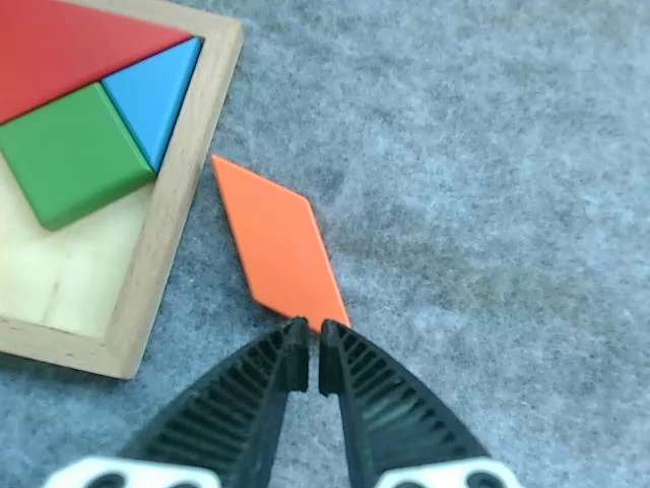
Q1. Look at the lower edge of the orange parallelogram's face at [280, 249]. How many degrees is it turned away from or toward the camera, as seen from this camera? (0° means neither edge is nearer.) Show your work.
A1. Normal (right, down, forward): (0.06, -0.15, -0.99)
Result: 8° toward.

